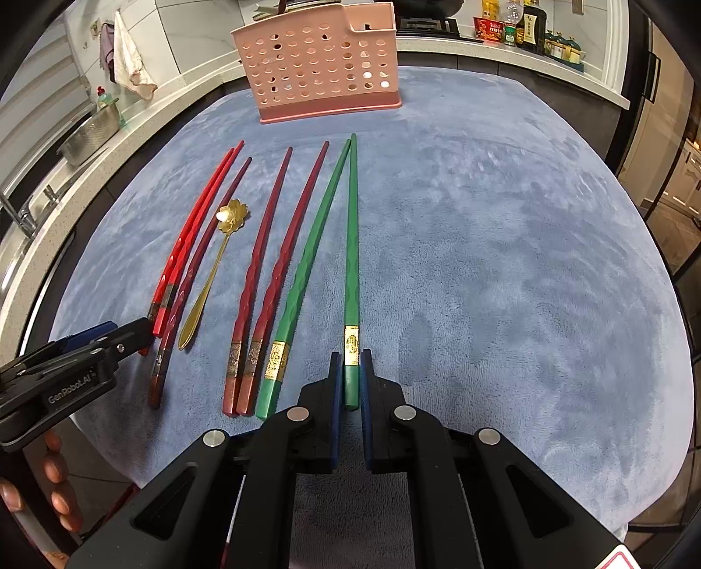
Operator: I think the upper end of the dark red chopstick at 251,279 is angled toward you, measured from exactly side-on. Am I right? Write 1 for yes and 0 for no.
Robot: 0
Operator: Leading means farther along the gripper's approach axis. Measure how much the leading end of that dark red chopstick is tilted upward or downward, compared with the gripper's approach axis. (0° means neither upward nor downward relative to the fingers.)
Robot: Upward by 44°
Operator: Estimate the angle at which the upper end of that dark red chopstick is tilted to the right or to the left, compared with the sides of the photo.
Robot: To the right by 13°
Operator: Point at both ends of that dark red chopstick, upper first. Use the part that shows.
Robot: 291,147 and 229,415
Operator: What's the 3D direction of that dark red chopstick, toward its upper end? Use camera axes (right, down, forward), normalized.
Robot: [0.00, -0.84, 0.55]
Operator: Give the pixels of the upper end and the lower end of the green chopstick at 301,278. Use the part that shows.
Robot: 349,139 and 263,419
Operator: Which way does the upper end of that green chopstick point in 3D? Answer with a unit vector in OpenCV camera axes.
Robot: [0.16, -0.84, 0.52]
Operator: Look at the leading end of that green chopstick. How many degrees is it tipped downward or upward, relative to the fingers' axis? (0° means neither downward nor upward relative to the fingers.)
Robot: Upward by 46°
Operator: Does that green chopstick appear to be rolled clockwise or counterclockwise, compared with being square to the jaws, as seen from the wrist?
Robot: Clockwise
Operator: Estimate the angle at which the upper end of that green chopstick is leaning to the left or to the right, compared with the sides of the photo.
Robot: To the right by 17°
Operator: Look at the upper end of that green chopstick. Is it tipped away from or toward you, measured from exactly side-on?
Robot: Away from me
